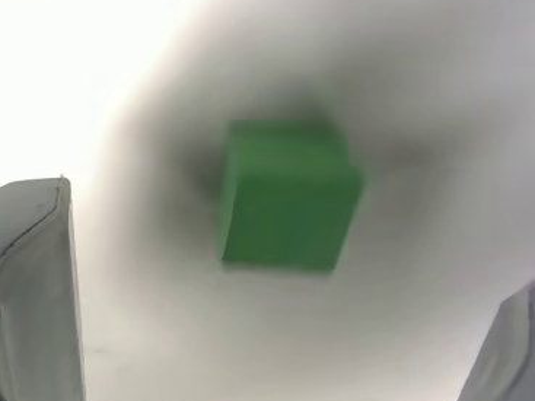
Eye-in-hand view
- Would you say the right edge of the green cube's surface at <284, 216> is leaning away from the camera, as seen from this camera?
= Yes
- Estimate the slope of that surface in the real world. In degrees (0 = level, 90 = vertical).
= 2 deg
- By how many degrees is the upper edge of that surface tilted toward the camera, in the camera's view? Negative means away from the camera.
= 37
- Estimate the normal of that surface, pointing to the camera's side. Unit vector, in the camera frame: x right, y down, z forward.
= (0.12, 0.57, -0.81)
